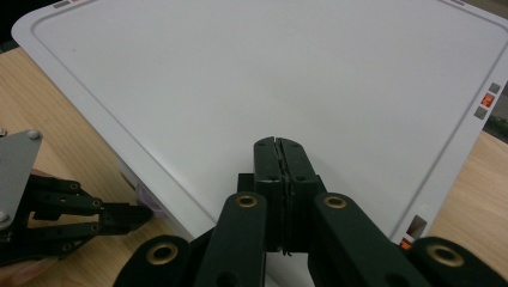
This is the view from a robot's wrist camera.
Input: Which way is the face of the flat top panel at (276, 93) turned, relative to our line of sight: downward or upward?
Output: Up
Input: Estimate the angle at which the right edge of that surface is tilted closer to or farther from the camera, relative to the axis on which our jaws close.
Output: 3 deg farther
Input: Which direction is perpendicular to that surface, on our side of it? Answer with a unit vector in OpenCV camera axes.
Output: (0.06, -0.55, -0.83)
